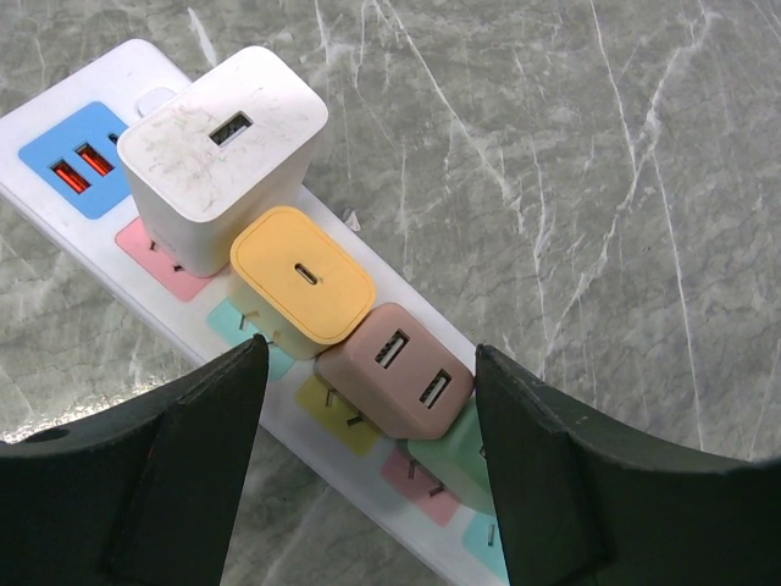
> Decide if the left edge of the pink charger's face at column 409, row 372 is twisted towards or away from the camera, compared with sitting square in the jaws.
towards
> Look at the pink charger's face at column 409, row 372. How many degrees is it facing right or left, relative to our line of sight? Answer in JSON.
{"direction": "right", "degrees": 21}
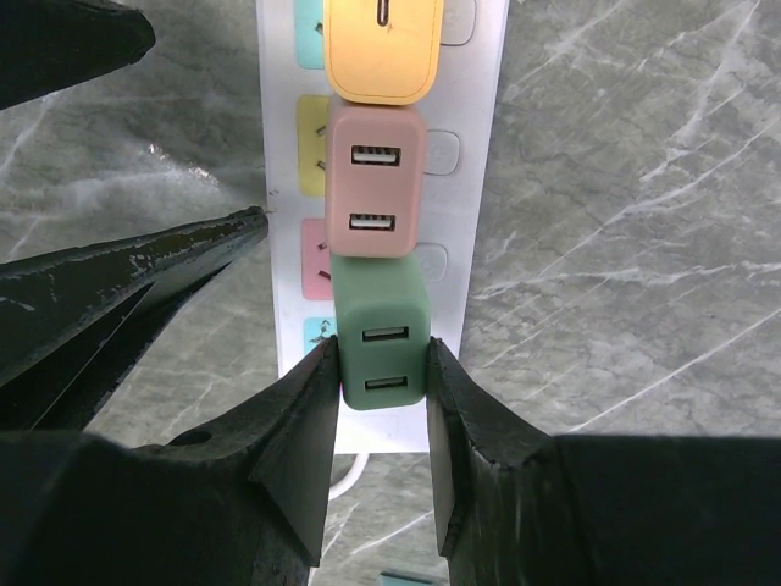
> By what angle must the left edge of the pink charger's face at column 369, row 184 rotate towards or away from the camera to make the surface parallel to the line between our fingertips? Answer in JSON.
{"turn": "away", "degrees": 6}
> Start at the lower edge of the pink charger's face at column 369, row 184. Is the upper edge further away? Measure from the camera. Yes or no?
no
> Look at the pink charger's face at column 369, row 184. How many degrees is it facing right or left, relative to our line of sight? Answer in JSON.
{"direction": "right", "degrees": 2}
